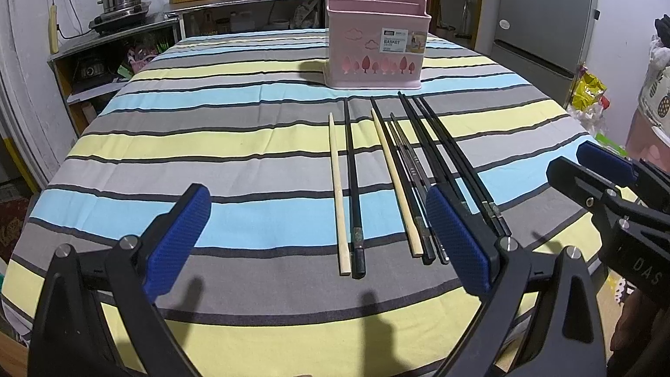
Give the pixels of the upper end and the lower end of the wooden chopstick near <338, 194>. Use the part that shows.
<330, 113> and <345, 275>
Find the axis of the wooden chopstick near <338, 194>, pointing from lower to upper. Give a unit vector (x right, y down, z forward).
(-0.06, -0.74, 0.67)
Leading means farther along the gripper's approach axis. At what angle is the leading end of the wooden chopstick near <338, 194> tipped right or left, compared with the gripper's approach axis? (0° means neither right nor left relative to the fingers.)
0°
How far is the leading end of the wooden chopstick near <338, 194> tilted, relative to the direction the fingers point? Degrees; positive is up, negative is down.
15
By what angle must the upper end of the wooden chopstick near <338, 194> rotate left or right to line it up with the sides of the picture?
turn it right by 5°
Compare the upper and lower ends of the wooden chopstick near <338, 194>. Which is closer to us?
the lower end
